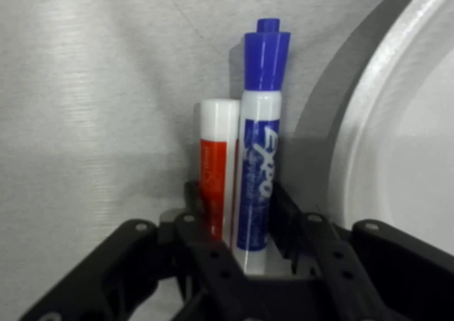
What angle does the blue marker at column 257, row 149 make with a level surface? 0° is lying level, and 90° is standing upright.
3°
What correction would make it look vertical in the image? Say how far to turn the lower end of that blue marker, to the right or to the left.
turn it 5° right
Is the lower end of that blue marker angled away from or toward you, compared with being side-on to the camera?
away
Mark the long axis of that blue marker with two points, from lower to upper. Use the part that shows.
column 245, row 273 and column 269, row 18
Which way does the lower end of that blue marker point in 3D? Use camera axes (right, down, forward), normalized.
(-0.07, 0.97, 0.25)
